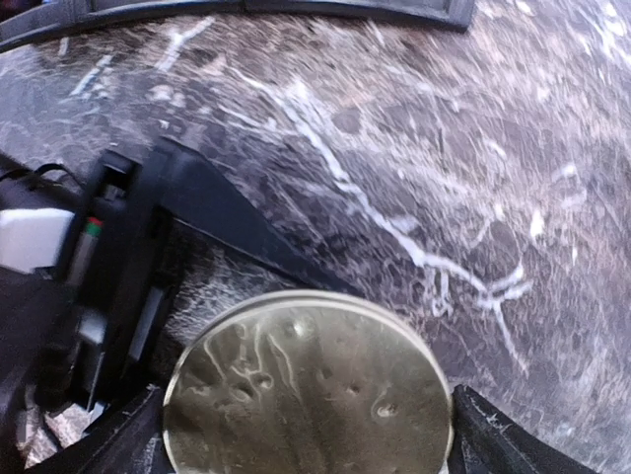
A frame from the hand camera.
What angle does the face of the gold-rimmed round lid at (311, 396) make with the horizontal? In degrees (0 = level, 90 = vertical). 1 deg
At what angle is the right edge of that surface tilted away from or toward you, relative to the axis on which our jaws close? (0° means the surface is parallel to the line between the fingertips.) 3 deg toward me
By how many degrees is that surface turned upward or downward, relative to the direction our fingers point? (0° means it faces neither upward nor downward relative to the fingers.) 33 deg upward
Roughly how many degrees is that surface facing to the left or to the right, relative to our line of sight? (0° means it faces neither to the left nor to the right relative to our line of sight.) 3 deg to the left
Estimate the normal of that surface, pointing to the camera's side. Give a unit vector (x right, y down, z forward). [-0.03, -0.13, -0.99]
